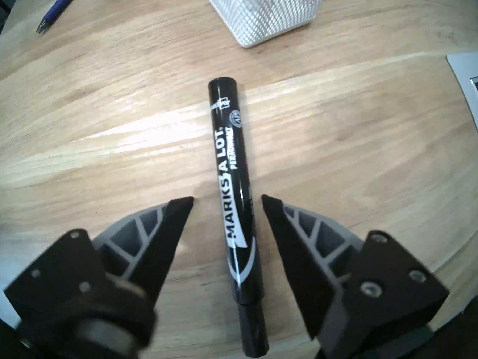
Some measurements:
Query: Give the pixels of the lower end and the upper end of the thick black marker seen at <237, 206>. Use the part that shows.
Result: <255, 357> and <220, 77>
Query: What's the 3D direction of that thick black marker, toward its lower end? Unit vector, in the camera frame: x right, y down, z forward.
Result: x=0.13, y=0.99, z=-0.05
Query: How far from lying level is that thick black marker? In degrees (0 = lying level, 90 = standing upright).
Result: 1 deg
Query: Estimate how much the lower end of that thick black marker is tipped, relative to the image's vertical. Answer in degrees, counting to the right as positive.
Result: 7
